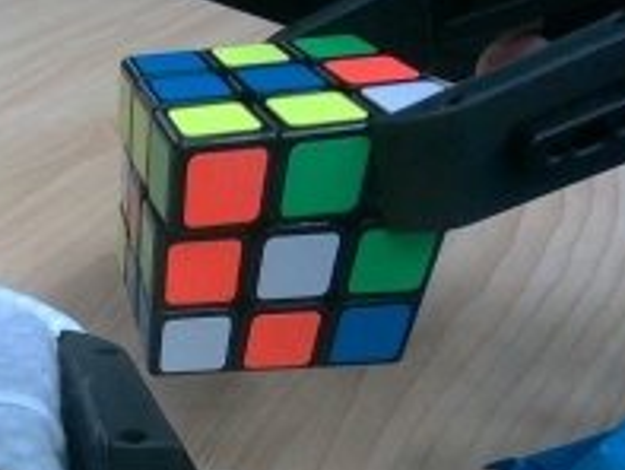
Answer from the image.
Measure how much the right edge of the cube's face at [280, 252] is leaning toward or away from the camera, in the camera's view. 20 deg away from the camera
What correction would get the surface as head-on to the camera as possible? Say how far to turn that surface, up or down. turn it 32 deg up
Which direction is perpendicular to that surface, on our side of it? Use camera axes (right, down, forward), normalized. x=0.33, y=0.49, z=-0.81
